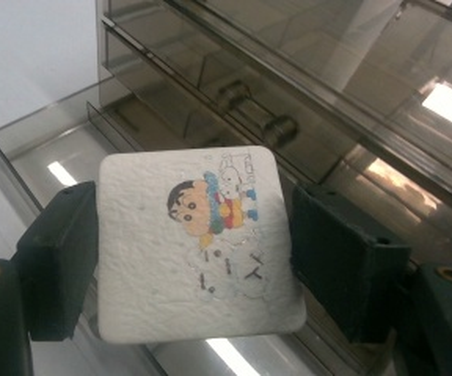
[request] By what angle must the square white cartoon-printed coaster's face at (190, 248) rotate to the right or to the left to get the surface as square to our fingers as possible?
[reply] turn it 3 degrees to the right
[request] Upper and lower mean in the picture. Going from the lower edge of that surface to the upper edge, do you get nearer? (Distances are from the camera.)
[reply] no
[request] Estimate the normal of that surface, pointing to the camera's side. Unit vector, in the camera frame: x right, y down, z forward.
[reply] [0.13, -0.37, -0.92]
